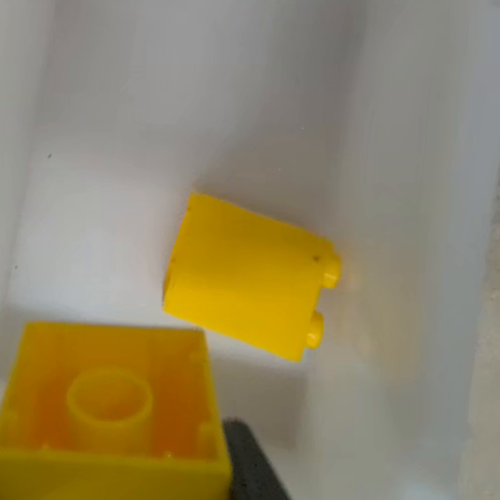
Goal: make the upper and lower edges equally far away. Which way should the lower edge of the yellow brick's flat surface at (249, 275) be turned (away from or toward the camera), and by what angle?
turn it toward the camera by 10 degrees

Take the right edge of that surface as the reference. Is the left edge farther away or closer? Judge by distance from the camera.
closer

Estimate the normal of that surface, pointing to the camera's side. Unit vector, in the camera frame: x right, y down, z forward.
[0.14, 0.14, -0.98]

